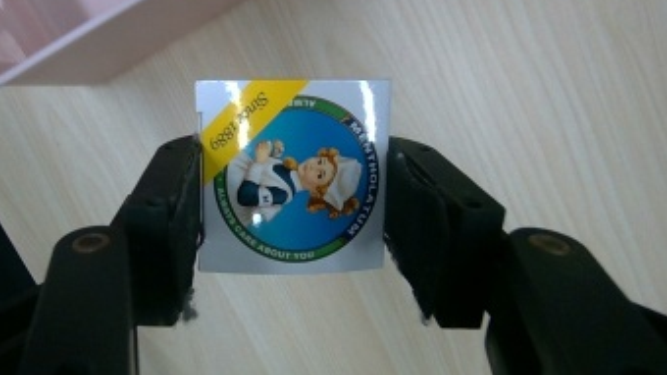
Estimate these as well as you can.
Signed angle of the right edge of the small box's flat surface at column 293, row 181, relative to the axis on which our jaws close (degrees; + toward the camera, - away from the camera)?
2
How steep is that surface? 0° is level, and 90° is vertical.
5 degrees
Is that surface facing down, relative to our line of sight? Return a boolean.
True
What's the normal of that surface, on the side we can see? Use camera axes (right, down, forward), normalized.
(0.16, 0.18, -0.97)
